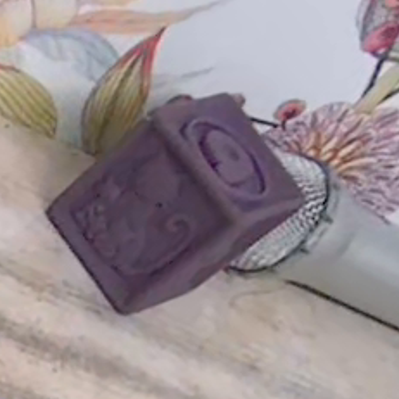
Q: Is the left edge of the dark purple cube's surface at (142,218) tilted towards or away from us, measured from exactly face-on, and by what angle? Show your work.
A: Normal (right, down, forward): (-0.37, 0.14, -0.92)
Result: 24 deg away.
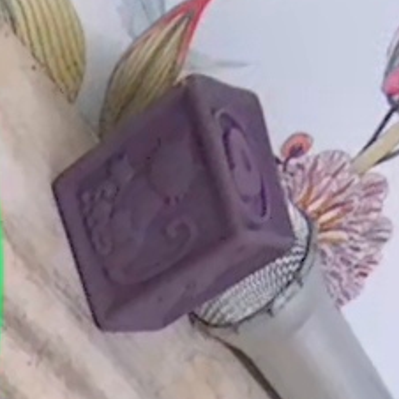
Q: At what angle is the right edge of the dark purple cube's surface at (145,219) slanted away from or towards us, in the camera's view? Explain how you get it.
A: Normal (right, down, forward): (-0.32, -0.04, -0.95)
Result: 20 deg towards.
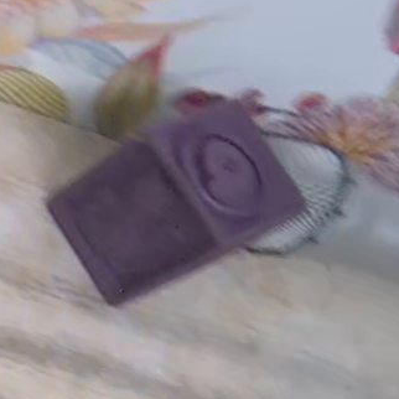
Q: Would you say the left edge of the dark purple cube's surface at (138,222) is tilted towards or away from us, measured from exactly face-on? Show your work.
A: Normal (right, down, forward): (-0.44, 0.21, -0.87)
Result: Away.
